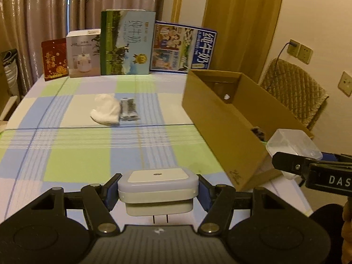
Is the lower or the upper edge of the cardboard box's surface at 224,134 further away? Lower.
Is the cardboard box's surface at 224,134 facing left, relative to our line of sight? Yes.
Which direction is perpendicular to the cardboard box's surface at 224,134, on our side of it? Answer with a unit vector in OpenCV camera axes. x=-0.93, y=0.14, z=-0.35
